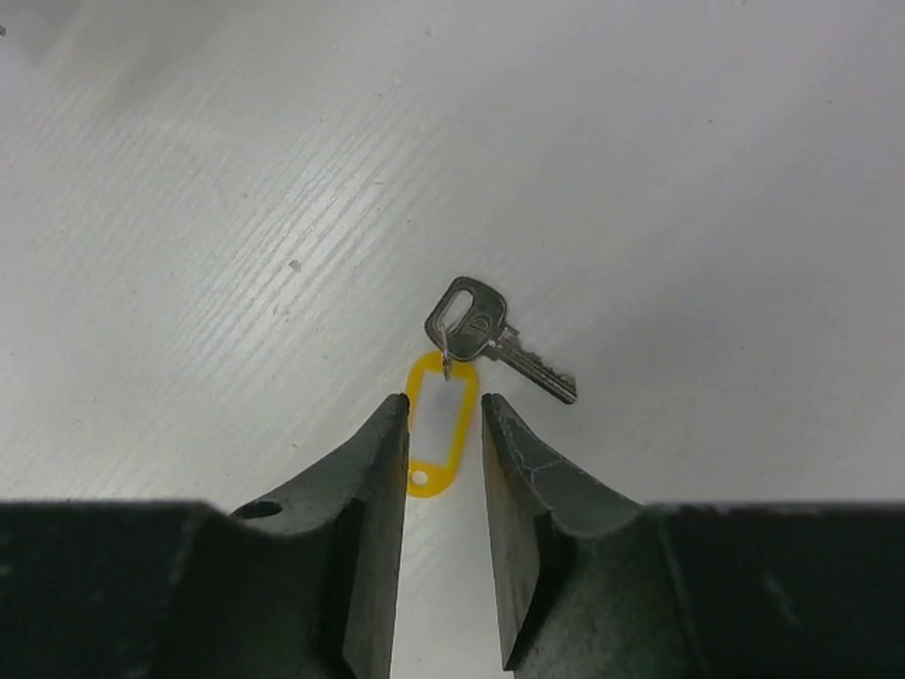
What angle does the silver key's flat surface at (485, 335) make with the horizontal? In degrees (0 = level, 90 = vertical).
1°.
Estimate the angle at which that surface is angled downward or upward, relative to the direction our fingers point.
44° upward.
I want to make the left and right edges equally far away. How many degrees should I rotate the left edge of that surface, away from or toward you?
0°.
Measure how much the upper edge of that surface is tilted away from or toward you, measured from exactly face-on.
6° toward me.
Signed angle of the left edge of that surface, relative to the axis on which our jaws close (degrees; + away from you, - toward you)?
4
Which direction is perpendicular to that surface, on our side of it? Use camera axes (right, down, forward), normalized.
(-0.07, 0.12, -0.99)
